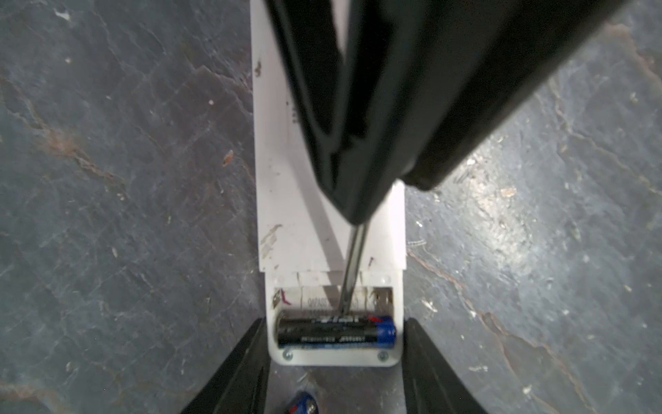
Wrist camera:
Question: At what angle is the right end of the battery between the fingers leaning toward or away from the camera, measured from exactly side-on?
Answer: toward the camera by 5°

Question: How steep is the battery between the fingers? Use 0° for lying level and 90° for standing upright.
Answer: 1°

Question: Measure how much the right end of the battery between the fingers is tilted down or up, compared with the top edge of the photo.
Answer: up by 1°

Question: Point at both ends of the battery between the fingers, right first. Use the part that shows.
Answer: [395, 331] and [276, 332]

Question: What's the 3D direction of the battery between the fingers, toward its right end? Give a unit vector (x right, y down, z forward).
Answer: x=0.99, y=-0.05, z=-0.09

